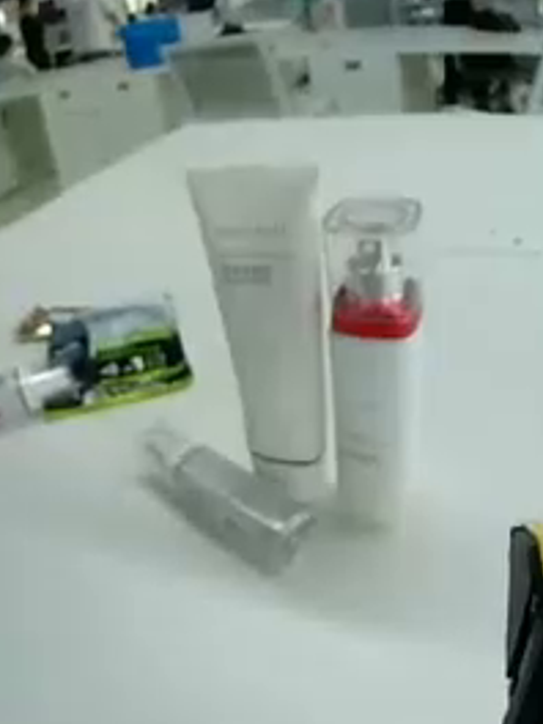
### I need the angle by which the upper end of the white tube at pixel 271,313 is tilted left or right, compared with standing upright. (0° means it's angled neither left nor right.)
Left by 2°

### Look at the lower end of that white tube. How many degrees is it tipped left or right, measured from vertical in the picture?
Right by 10°

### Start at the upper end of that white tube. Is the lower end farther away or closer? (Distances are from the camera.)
Farther away

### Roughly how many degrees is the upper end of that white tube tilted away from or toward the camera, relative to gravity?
Away by 4°

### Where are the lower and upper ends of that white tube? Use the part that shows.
295,465 and 242,161

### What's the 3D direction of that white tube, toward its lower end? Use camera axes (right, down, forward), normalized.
x=0.15, y=0.84, z=0.52

